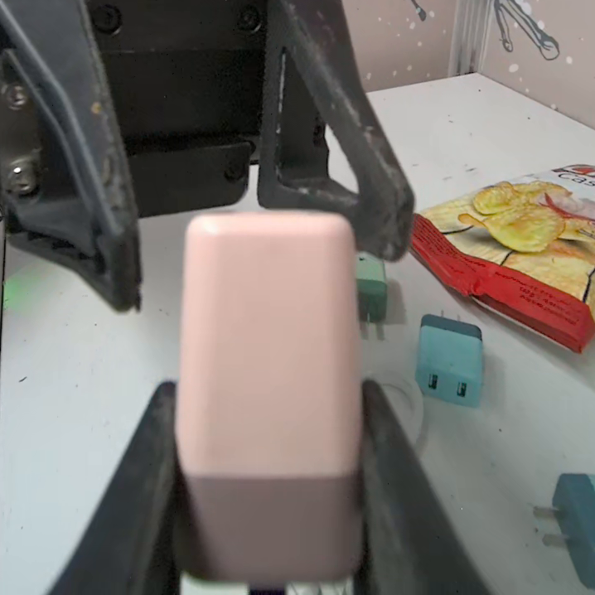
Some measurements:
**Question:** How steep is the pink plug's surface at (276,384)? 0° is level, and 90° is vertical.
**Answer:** 54 deg

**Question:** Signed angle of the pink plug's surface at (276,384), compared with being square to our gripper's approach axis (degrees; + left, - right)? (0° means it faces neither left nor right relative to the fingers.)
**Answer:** -2

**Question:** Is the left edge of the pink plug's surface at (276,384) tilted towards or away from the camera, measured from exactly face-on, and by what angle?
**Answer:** towards the camera by 3 deg

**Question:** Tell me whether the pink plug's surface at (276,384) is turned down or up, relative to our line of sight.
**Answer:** down

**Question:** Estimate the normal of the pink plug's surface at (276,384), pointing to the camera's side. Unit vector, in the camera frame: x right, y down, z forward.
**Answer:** [0.08, 0.08, -0.99]

